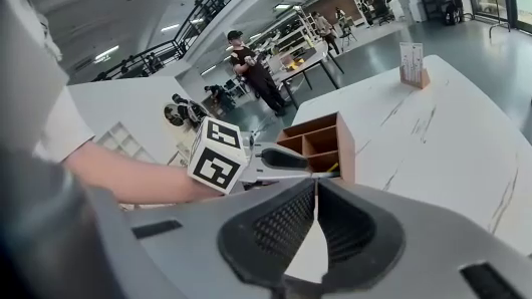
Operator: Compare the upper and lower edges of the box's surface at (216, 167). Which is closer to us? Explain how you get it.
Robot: Normal (right, down, forward): x=-0.02, y=0.45, z=-0.89
Result: upper
